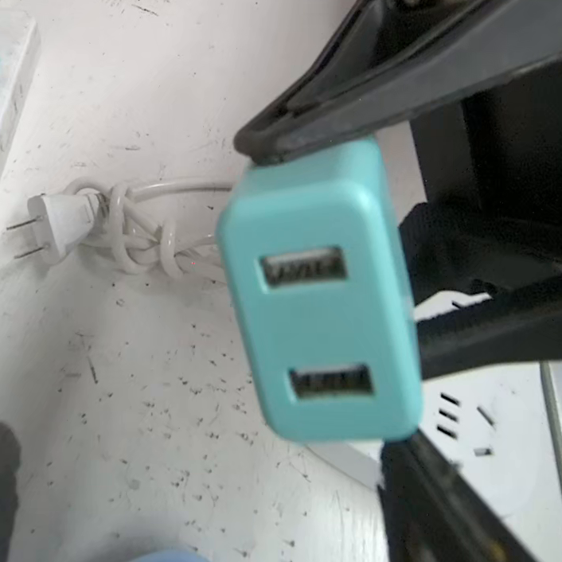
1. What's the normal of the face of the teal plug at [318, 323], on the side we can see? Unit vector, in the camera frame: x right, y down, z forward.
[-0.10, 0.47, -0.87]
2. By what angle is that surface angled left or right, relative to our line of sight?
3 deg left.
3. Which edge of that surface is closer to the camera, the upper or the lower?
Upper.
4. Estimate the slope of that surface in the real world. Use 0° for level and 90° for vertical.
60 deg.
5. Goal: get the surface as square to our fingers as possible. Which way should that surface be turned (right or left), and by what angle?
Turn it 15 deg right.
